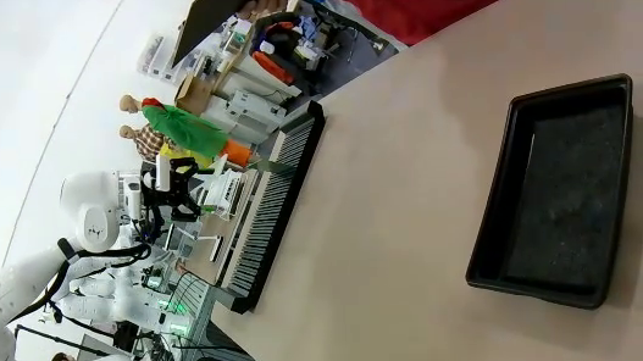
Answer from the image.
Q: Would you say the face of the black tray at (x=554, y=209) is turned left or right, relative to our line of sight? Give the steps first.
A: Normal (right, down, forward): x=-0.84, y=-0.42, z=-0.33
Result: Left.
